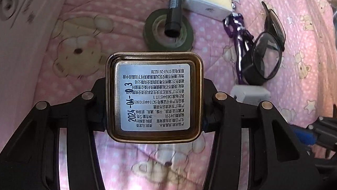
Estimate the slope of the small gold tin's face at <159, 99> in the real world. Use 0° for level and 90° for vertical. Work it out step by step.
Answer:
Normal (right, down, forward): (0.16, 0.20, -0.97)
Up: (0.35, -0.05, -0.94)
Result: 18°
